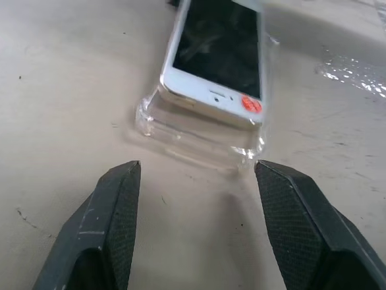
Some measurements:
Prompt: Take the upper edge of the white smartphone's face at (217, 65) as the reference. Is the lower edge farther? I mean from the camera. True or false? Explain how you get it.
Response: Normal (right, down, forward): x=0.27, y=-0.55, z=-0.79
Result: false

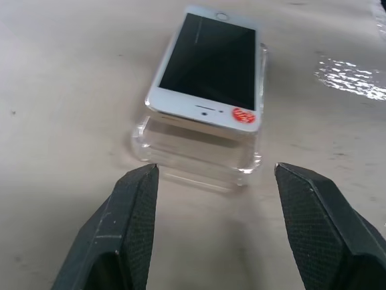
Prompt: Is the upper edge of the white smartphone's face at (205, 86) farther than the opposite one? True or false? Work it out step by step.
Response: Normal (right, down, forward): x=0.15, y=-0.63, z=-0.76
Result: true

